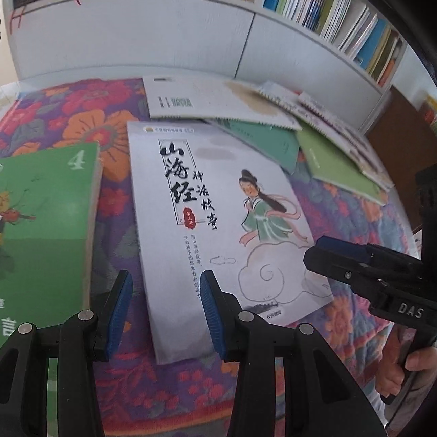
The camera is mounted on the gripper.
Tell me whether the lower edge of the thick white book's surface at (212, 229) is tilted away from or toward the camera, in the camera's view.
toward
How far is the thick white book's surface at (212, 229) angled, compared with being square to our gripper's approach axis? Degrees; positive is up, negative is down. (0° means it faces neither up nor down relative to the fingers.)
43
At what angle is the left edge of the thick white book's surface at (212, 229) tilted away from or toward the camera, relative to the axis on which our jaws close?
toward by 6 degrees
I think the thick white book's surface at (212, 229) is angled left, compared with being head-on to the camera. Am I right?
no
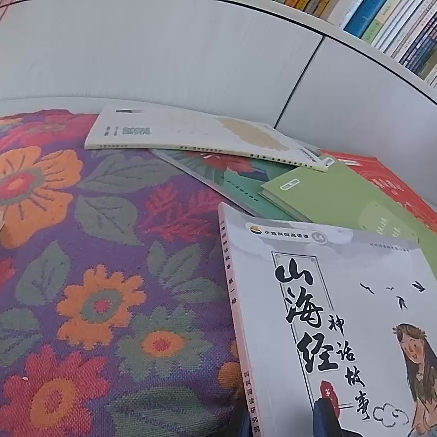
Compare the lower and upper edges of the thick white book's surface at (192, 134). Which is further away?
upper
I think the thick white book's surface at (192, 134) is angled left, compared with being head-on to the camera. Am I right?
no
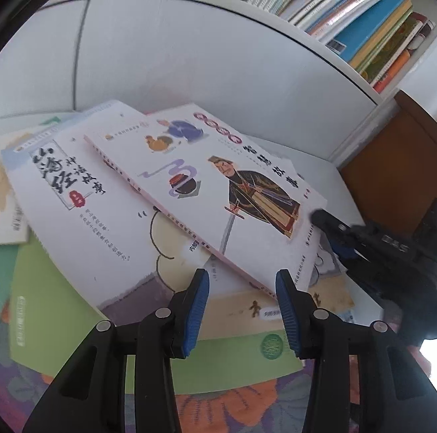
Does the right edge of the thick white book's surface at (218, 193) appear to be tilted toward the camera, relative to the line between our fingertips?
no
